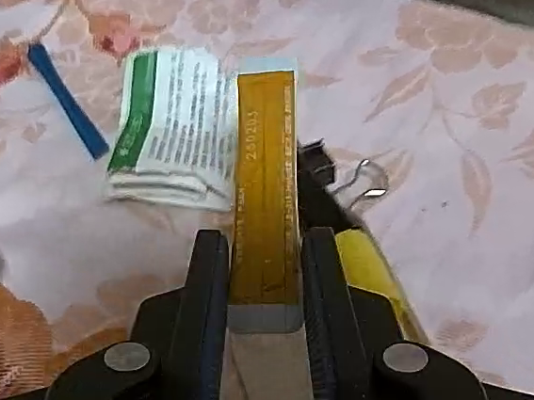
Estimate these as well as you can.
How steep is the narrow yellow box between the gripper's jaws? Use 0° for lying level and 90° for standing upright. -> 6 degrees
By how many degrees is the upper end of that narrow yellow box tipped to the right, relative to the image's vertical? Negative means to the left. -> 1
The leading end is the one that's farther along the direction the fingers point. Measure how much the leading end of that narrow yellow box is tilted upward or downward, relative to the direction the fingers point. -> 32 degrees up
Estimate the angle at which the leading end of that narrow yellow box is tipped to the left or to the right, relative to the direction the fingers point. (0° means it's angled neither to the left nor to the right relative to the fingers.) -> 2 degrees right
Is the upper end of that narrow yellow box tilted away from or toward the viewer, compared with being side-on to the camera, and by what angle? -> 34 degrees away
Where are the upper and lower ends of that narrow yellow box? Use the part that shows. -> (270, 70) and (263, 332)
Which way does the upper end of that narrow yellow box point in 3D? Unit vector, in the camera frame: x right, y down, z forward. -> x=0.02, y=-0.84, z=0.54
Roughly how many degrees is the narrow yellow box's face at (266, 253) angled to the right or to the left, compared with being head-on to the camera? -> 14 degrees left
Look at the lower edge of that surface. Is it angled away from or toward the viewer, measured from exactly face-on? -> toward
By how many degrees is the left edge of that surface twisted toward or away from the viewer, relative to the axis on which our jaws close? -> 13 degrees away
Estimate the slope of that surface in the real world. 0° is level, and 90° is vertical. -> 10 degrees
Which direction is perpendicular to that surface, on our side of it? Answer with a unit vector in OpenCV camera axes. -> x=-0.21, y=-0.60, z=-0.77
